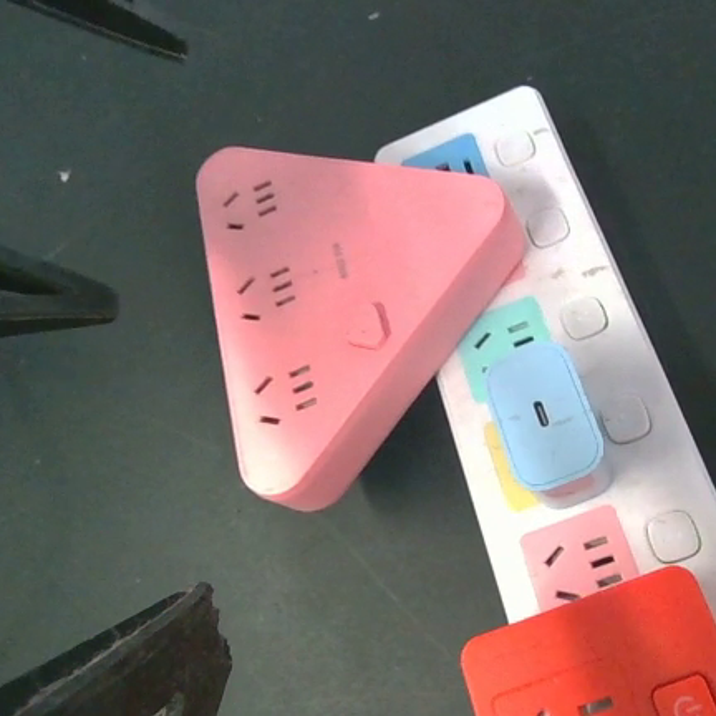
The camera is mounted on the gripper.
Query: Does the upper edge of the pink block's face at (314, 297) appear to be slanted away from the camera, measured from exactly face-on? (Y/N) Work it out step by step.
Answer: Normal (right, down, forward): x=-0.43, y=-0.35, z=-0.83
Result: Y
